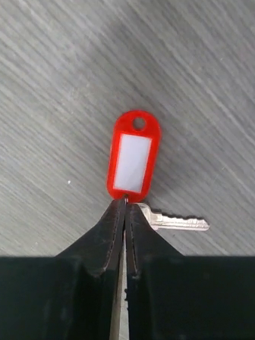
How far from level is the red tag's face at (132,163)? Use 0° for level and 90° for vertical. 2°.
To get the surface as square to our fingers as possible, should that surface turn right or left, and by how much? Turn it right by 1°.
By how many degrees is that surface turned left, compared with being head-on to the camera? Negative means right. 1
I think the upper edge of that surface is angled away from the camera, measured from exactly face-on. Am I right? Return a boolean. False
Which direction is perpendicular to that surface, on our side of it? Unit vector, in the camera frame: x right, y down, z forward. (-0.02, 0.46, -0.89)
